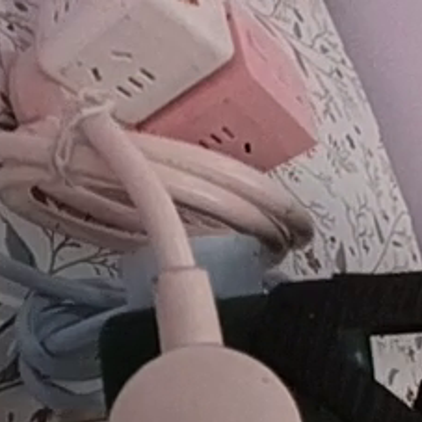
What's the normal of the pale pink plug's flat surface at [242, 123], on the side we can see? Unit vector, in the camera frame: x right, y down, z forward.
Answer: [0.09, 0.67, -0.74]
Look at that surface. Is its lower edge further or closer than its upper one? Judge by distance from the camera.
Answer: Further
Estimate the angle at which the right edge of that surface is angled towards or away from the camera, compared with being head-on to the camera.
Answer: Away from the camera by 9 degrees
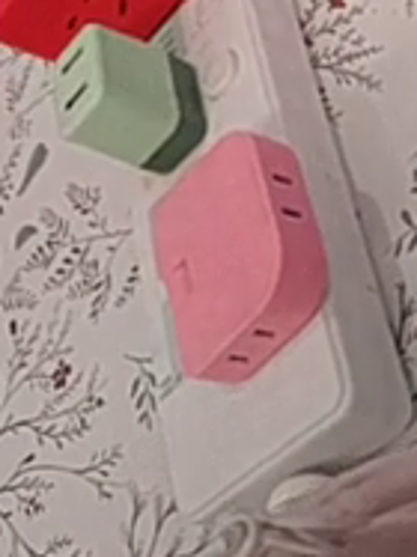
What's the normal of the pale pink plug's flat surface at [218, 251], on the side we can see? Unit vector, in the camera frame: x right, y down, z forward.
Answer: [-0.83, -0.17, -0.53]
